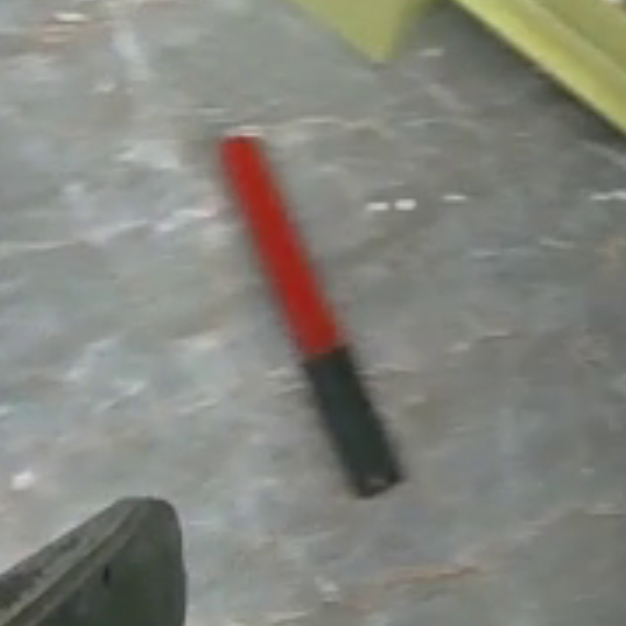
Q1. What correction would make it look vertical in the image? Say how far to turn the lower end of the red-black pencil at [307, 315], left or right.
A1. turn it left by 23°

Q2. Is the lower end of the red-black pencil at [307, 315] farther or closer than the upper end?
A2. closer

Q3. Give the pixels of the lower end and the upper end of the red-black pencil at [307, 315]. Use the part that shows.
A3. [382, 491] and [232, 135]

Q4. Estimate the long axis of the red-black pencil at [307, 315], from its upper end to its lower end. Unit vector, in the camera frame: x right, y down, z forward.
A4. x=0.38, y=0.90, z=-0.20

